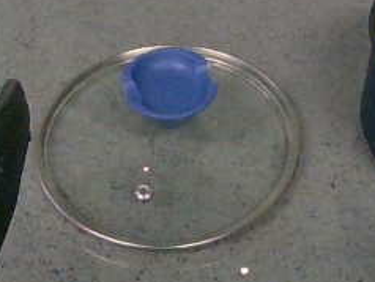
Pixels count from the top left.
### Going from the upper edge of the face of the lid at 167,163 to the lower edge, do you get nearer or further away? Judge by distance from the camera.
nearer

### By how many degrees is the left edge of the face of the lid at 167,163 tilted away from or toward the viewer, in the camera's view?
2 deg away

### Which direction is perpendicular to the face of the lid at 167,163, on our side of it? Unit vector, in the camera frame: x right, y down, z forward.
[-0.01, -0.68, -0.73]

